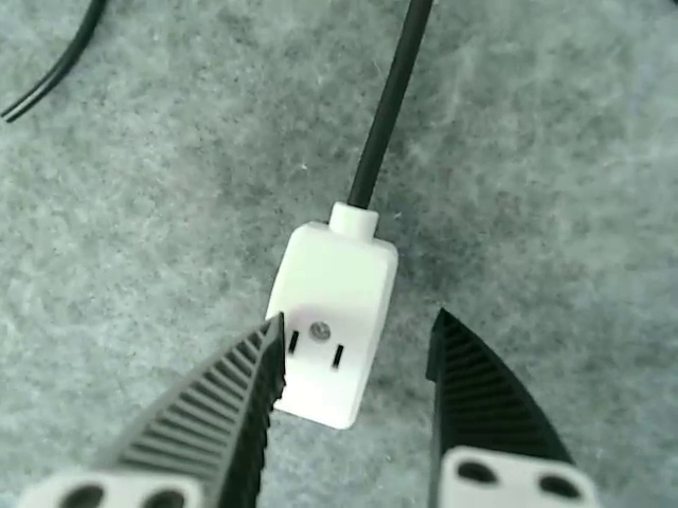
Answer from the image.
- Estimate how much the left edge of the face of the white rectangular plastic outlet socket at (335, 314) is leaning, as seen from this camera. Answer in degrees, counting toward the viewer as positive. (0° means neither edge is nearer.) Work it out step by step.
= Normal (right, down, forward): [-0.15, 0.07, -0.99]
Result: -9
